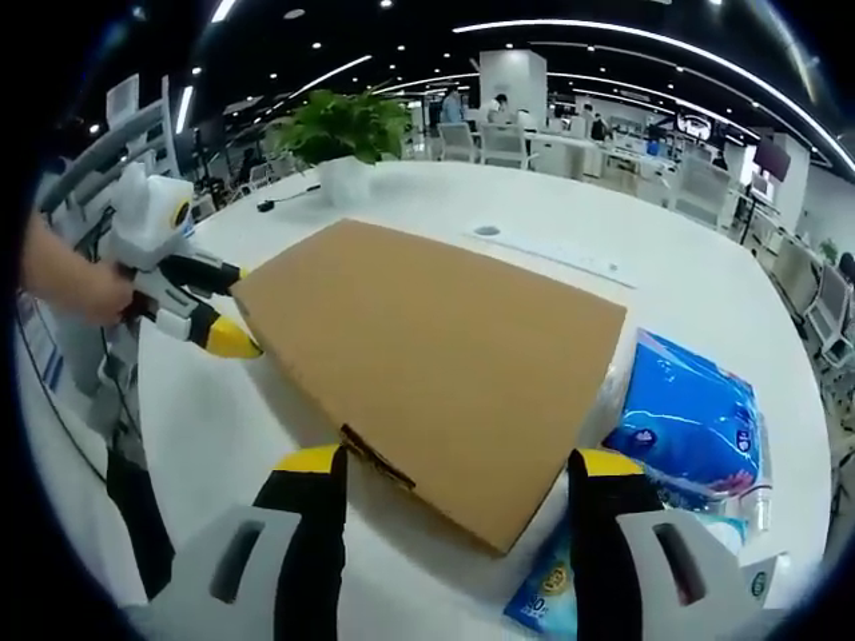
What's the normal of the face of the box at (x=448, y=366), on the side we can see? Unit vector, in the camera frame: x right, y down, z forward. x=-0.13, y=-0.73, z=-0.67
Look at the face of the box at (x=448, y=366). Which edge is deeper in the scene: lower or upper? The upper edge.
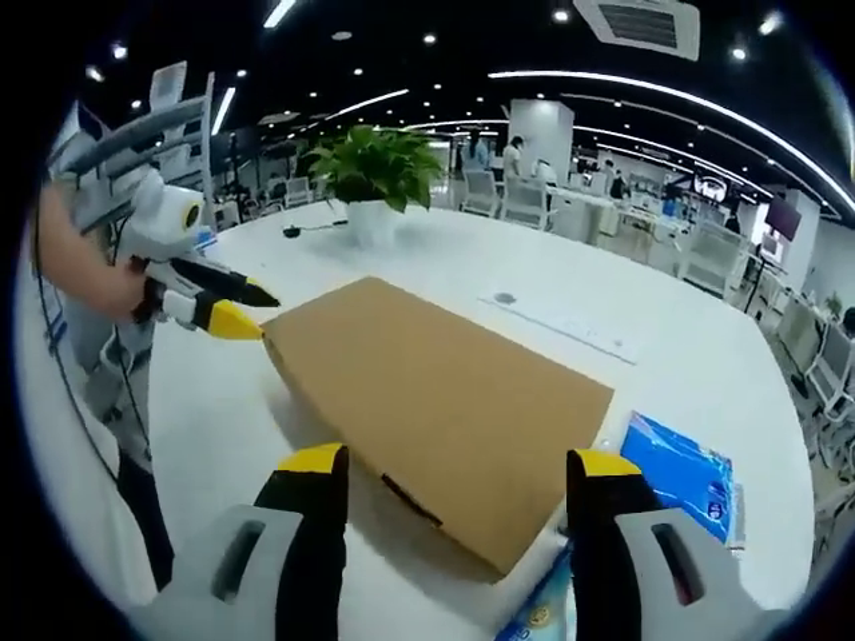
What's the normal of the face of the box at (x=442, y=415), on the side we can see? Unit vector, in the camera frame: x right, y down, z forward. x=-0.01, y=-0.85, z=-0.53
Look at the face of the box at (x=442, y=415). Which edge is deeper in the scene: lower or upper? The upper edge.
